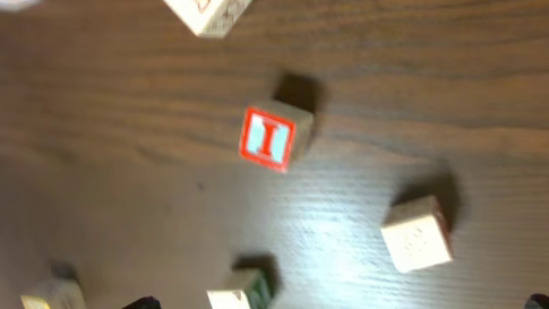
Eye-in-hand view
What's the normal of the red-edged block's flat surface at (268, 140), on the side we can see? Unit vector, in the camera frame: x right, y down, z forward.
(-0.40, 0.25, -0.88)
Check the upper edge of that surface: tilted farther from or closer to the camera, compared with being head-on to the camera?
closer
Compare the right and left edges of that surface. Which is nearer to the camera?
right
